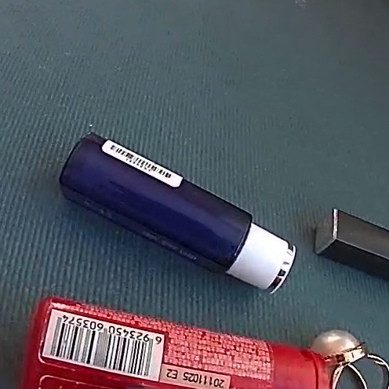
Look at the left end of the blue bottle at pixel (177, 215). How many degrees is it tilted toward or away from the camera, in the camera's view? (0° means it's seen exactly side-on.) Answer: 4 degrees toward the camera
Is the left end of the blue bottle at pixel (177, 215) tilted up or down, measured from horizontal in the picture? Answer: up
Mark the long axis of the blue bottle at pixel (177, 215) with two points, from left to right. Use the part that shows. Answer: (67, 159) and (288, 272)
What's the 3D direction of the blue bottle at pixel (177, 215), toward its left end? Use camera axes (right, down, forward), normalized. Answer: x=-0.88, y=-0.46, z=-0.08
